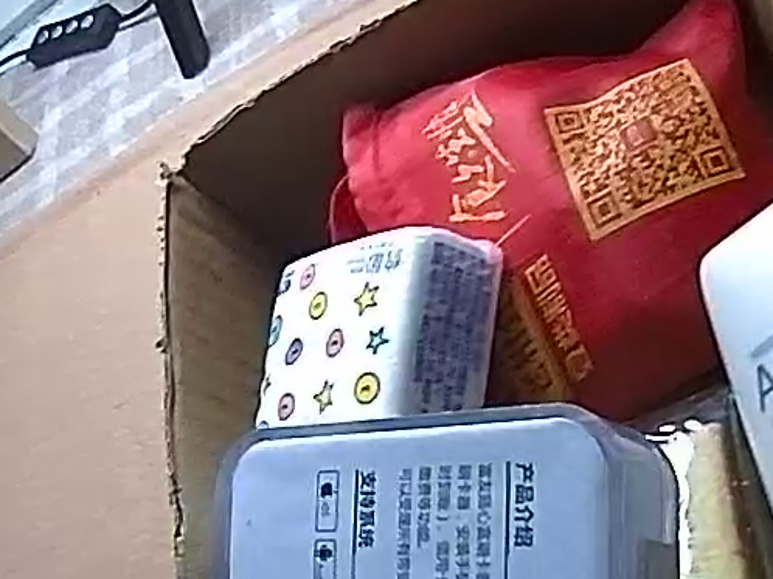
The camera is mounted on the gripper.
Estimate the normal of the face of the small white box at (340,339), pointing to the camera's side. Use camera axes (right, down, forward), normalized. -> [-0.75, -0.33, -0.57]
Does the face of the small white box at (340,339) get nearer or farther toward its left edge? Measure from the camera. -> farther
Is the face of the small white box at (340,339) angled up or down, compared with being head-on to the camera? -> up
